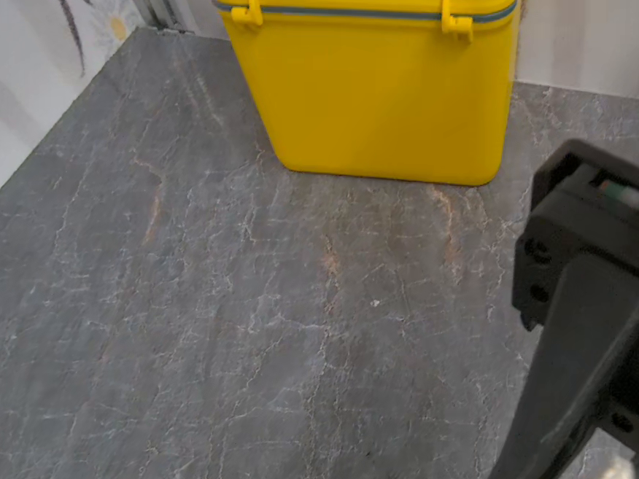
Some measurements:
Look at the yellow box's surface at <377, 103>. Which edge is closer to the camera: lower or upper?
upper

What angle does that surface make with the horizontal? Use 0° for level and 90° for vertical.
90 deg

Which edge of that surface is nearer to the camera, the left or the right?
right

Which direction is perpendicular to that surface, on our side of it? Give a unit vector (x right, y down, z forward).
(-0.27, 0.75, -0.60)

